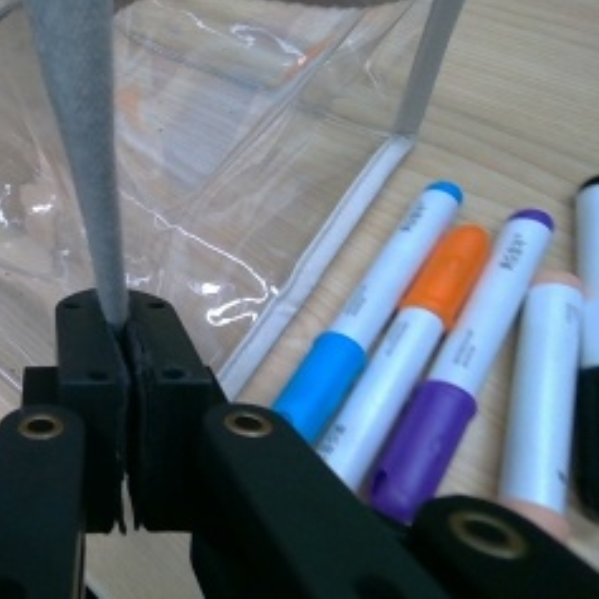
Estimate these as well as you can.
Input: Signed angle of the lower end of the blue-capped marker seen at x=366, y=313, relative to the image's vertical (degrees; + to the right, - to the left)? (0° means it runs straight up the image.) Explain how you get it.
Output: Ends: lower x=290, y=429; upper x=451, y=183
Result: -33
